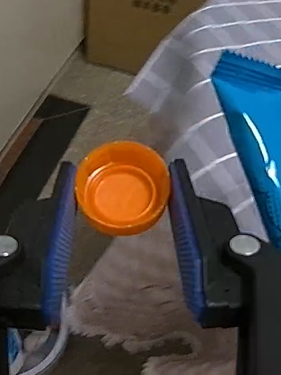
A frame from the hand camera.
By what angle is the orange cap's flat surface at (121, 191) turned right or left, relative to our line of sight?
0 degrees

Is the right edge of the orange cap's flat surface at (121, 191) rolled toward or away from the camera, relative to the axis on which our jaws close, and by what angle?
toward by 2 degrees

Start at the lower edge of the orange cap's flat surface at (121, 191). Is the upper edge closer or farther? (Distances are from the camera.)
farther

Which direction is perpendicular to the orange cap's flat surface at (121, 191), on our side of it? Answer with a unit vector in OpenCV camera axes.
[0.04, -0.32, -0.95]

